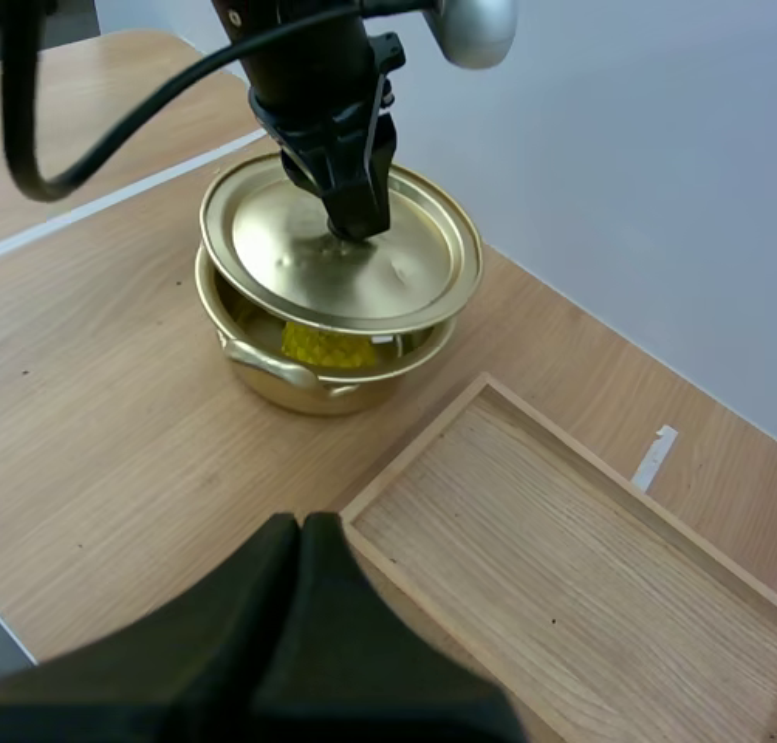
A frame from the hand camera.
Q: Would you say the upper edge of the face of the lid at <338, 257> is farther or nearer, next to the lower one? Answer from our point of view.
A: farther
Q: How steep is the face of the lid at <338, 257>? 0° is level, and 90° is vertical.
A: 7°
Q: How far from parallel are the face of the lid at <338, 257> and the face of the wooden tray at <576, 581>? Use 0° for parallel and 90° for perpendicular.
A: 6°
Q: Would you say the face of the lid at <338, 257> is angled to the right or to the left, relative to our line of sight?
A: to the right
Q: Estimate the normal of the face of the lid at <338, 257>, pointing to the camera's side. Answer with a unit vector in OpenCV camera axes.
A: [0.30, -0.55, -0.78]
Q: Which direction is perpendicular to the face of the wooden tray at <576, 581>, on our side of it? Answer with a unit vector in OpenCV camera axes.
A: [0.21, -0.60, -0.78]
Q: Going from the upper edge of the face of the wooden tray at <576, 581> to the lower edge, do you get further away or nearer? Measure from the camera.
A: nearer
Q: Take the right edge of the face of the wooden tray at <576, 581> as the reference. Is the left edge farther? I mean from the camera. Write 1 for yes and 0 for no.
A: 0
